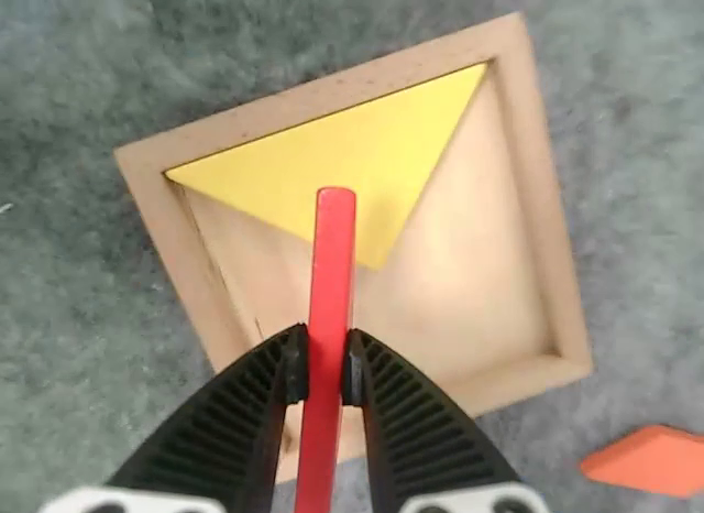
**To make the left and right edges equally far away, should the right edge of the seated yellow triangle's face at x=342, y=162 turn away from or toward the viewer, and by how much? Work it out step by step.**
Normal (right, down, forward): [0.07, 0.27, -0.96]
Result: Turn it 3° toward the viewer

